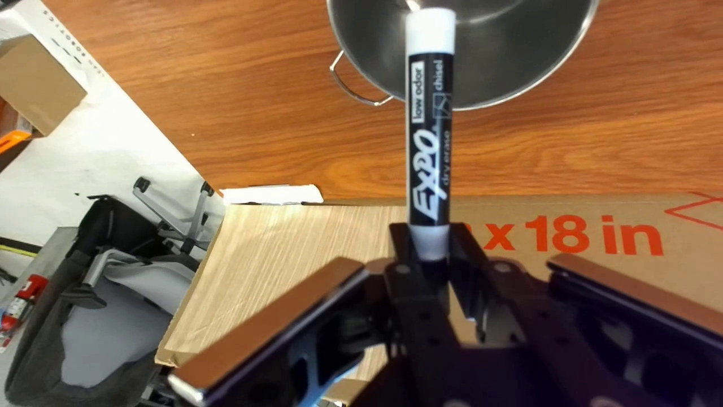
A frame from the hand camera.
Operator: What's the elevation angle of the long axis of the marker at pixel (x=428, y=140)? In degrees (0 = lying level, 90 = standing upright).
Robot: 39 degrees.
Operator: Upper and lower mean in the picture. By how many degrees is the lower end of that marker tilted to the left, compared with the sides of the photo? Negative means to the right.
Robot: 1
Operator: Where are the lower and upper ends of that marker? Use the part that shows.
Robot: (x=427, y=260) and (x=430, y=8)
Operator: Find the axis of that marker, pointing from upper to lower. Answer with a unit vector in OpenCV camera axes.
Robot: x=0.02, y=0.98, z=0.22
